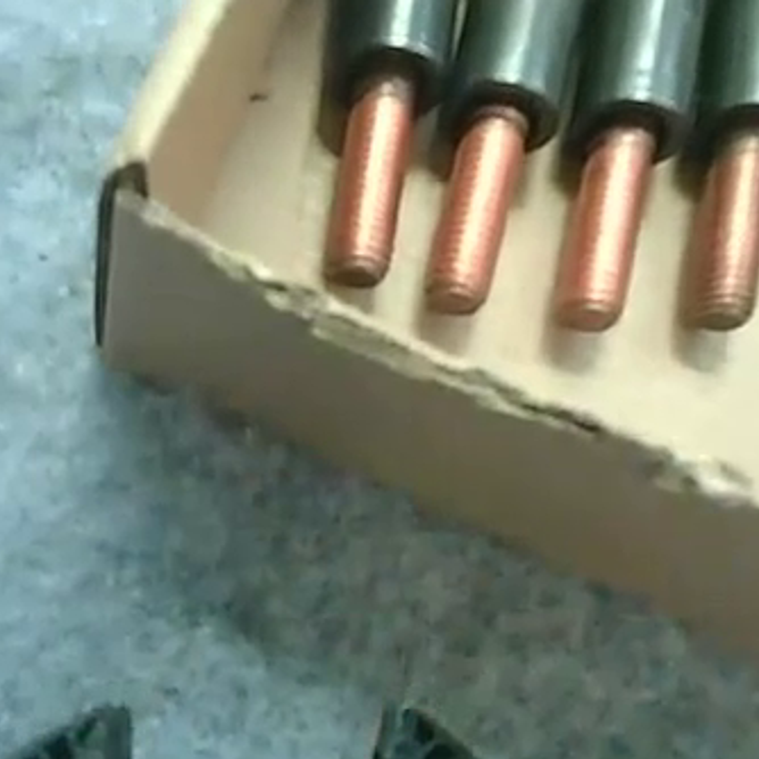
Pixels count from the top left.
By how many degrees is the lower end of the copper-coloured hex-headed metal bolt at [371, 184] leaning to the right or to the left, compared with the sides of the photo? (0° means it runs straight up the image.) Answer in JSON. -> {"direction": "left", "degrees": 11}
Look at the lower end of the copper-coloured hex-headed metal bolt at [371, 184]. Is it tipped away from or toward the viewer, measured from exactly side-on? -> toward
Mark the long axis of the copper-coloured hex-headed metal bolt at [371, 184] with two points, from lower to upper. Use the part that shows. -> [351, 287] and [392, 74]
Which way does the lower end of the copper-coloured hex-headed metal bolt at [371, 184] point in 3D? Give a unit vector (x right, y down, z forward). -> [-0.16, 0.93, -0.32]
